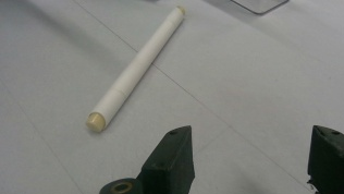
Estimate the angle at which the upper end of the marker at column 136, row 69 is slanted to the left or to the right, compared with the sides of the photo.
37 degrees to the right
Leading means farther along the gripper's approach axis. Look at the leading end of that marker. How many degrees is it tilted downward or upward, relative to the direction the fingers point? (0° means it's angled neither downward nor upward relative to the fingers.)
36 degrees upward
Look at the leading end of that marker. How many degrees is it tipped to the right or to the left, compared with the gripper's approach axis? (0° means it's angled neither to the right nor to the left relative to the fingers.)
18 degrees to the right
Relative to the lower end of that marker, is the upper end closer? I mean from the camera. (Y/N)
N
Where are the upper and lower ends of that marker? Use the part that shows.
column 182, row 8 and column 90, row 130
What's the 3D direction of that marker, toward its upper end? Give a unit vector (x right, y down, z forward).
[0.39, -0.70, 0.60]
